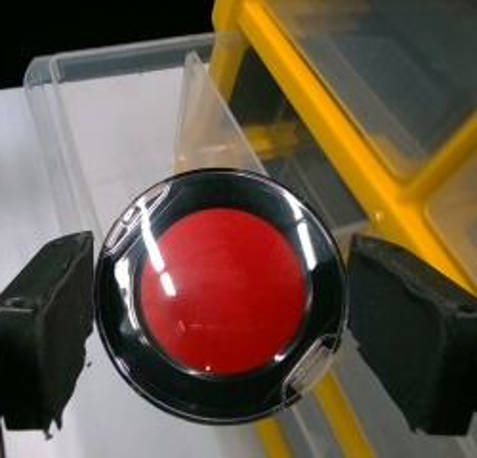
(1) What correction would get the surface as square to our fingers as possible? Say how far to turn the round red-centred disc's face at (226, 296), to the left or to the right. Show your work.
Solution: Normal (right, down, forward): [0.16, -0.23, -0.96]
Fingers: [-0.14, -0.31, 0.94]
Result: Turn it 1 degree to the left.
